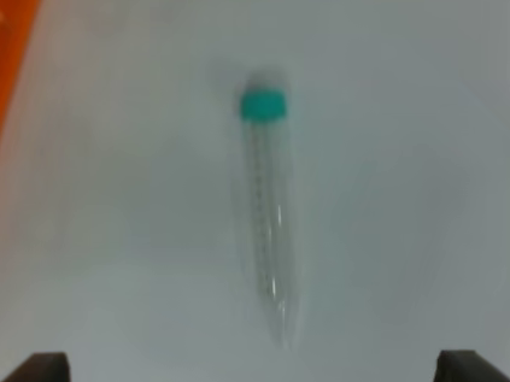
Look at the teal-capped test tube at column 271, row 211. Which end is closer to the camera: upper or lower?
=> lower
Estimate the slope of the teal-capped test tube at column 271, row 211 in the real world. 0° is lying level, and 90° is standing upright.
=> 0°
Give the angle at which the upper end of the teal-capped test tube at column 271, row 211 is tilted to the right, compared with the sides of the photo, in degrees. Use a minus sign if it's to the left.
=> -4
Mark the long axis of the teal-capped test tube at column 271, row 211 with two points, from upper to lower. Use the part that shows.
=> column 260, row 78 and column 281, row 345
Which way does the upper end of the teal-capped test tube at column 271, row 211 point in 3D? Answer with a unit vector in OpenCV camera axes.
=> (-0.07, -0.98, 0.20)
